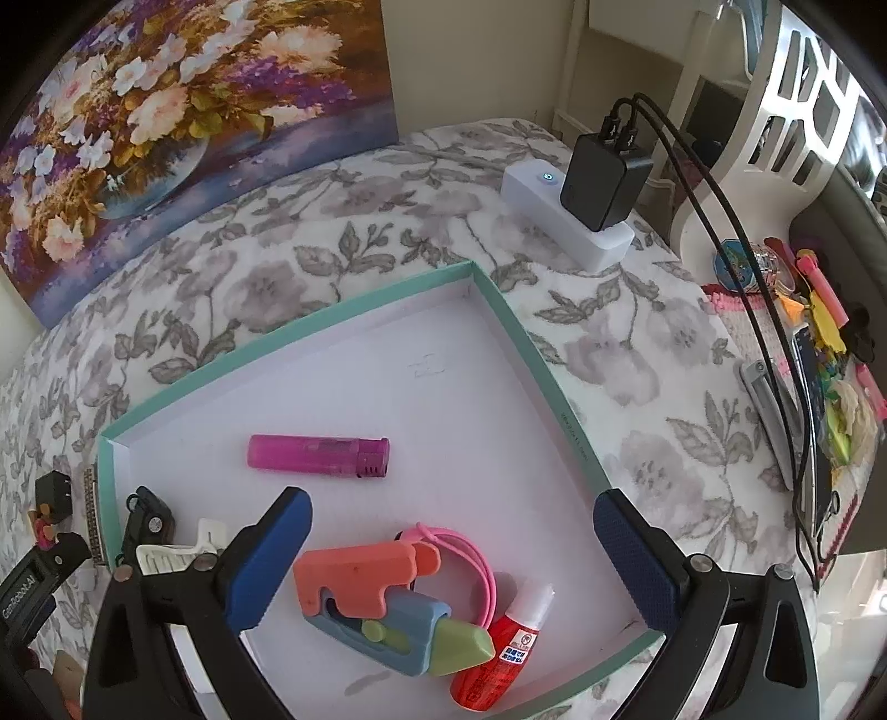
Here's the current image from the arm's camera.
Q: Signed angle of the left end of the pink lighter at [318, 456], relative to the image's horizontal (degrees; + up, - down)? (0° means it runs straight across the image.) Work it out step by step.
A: Ends: left [247, 450]; right [389, 459]
Result: 4
